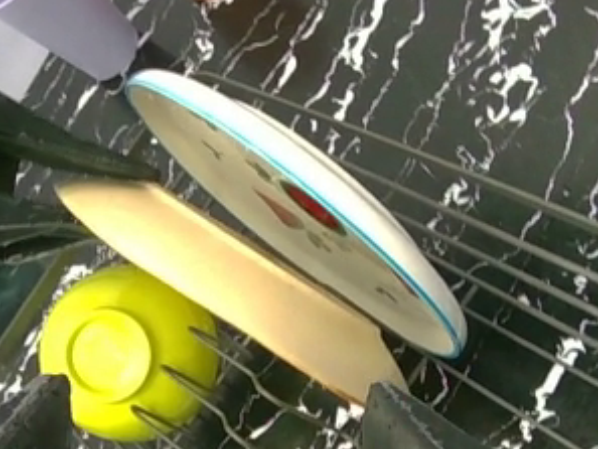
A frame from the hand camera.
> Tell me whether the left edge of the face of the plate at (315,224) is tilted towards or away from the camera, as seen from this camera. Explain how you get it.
Normal (right, down, forward): [-0.63, 0.74, -0.24]
Result: Away from the camera
